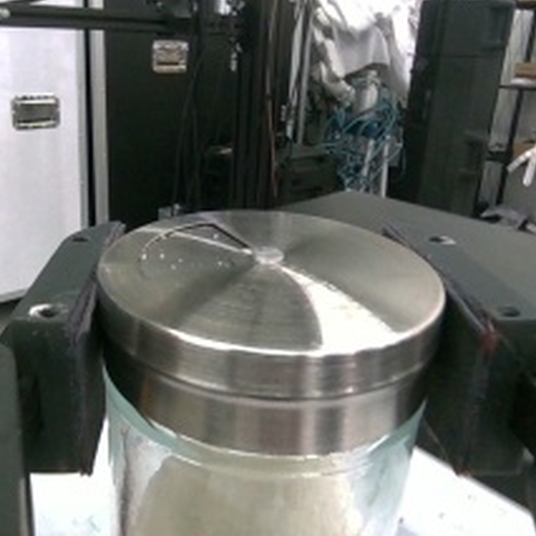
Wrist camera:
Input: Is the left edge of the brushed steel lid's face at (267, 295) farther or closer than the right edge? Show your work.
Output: Normal (right, down, forward): x=0.08, y=-0.89, z=-0.44
Result: Closer
